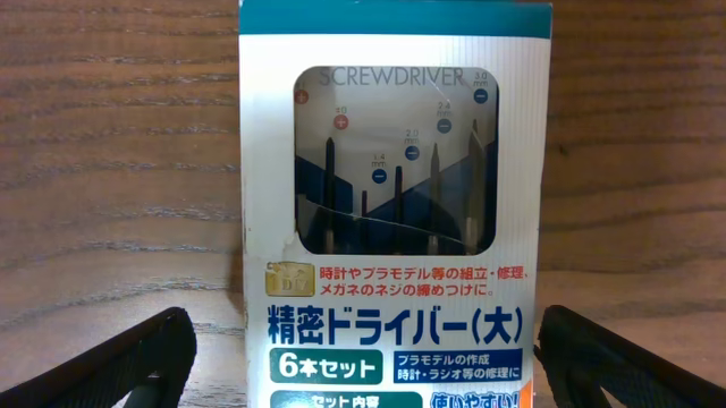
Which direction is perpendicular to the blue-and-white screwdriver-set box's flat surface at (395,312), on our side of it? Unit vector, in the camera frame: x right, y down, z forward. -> (0.02, 0.06, -1.00)
